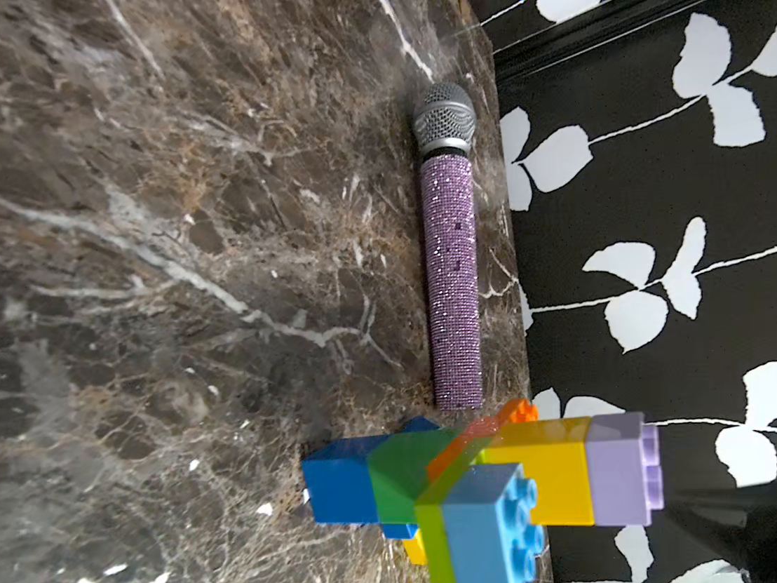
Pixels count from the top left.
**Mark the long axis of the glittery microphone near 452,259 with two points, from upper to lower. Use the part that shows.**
443,82 and 459,408

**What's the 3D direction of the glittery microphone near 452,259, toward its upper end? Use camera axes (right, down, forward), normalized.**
x=-0.04, y=-0.98, z=0.22

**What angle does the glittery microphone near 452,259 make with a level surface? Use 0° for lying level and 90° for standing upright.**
3°.

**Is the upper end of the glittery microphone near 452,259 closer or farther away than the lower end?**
Farther away.

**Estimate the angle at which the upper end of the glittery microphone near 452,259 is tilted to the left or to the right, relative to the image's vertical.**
3° left.

